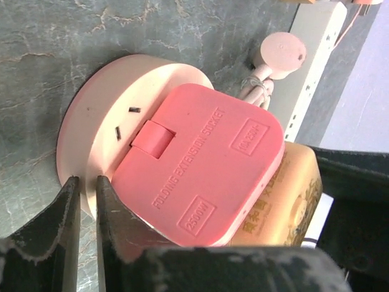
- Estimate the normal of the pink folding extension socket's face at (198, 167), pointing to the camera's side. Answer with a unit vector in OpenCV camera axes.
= [-0.07, -0.37, -0.93]
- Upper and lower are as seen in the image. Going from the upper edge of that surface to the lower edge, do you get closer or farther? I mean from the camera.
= Closer.
